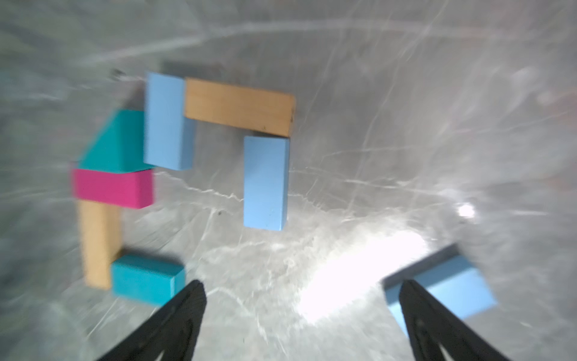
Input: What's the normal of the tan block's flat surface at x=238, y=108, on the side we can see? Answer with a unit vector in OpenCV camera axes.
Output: [-0.16, 0.17, -0.97]
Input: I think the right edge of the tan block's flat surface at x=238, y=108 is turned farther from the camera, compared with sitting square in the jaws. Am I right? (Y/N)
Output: N
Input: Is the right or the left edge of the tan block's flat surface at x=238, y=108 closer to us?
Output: right
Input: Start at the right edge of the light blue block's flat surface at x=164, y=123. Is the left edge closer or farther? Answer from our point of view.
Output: farther
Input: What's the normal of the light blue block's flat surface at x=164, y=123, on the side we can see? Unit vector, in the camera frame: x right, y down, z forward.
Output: [-0.12, 0.20, -0.97]
